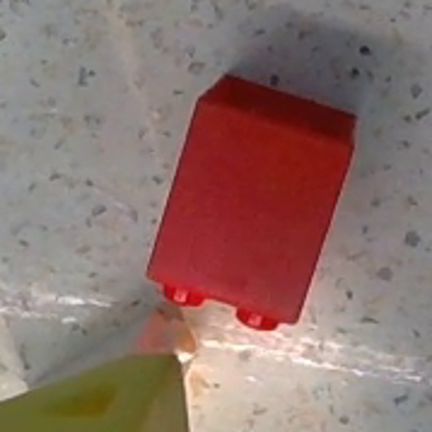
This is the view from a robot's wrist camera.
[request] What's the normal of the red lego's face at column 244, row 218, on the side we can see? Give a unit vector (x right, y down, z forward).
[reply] [-0.14, 0.28, -0.95]
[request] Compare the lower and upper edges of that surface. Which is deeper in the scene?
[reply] lower
